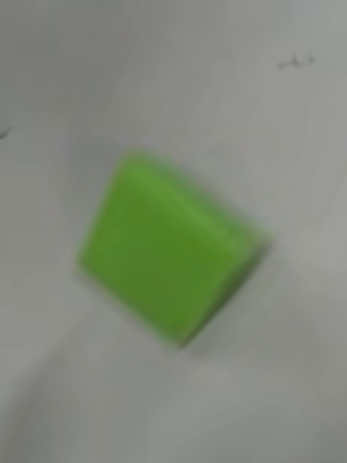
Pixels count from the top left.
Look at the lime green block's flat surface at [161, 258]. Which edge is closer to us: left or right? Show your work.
Normal (right, down, forward): [-0.47, 0.30, -0.83]
Result: the right edge
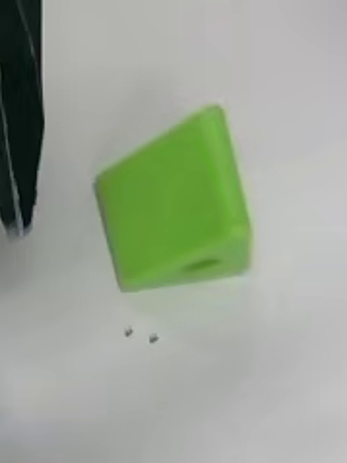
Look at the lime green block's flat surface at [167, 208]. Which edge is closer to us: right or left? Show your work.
Normal (right, down, forward): [-0.48, -0.08, -0.87]
Result: the right edge
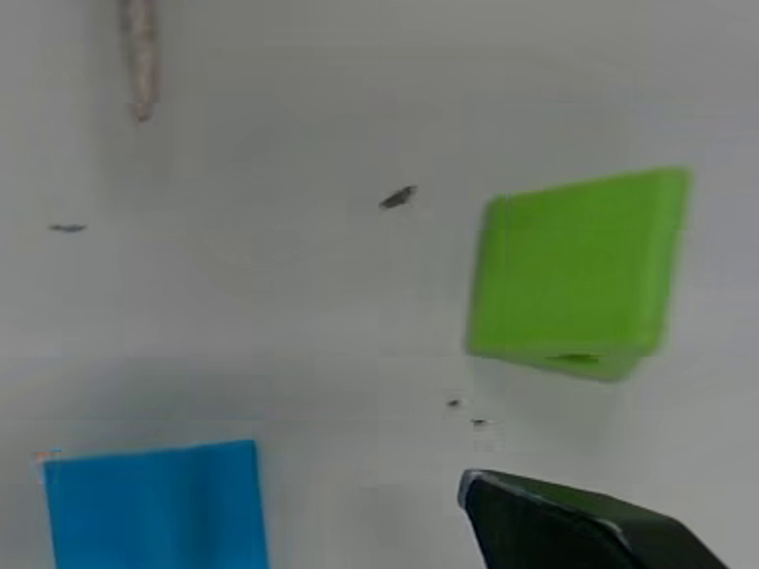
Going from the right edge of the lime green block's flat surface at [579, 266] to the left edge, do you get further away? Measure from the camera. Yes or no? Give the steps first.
Normal (right, down, forward): [-0.56, -0.32, -0.77]
Result: yes
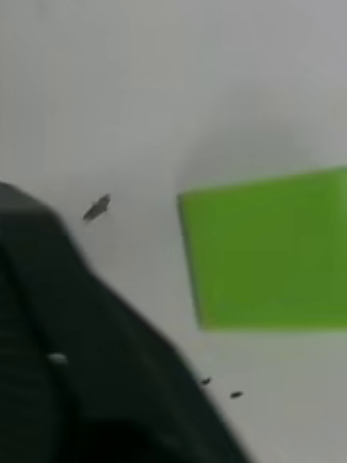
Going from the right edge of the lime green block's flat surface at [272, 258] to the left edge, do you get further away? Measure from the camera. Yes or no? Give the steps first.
Normal (right, down, forward): [-0.47, 0.03, -0.88]
Result: yes
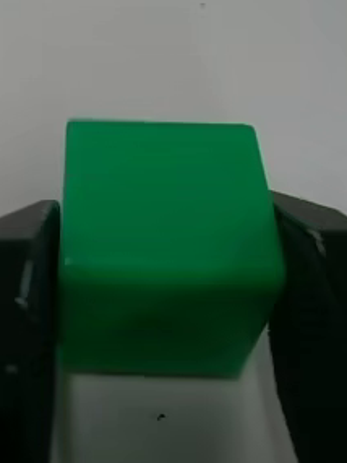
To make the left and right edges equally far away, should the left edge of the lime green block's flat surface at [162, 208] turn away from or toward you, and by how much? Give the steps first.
Normal (right, down, forward): [0.07, -0.59, -0.80]
Result: turn it away from me by 4 degrees
